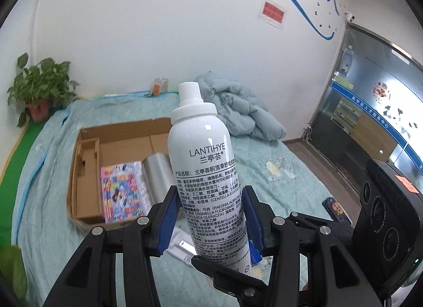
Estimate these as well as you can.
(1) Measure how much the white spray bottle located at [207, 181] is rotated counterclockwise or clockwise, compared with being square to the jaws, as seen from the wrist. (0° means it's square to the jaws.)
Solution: counterclockwise by 12°
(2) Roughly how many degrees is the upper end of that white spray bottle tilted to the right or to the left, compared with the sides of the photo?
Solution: to the left by 12°
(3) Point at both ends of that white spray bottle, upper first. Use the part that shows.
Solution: [187, 82] and [230, 279]
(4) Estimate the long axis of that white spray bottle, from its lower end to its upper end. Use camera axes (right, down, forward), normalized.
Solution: [-0.20, -0.98, -0.06]
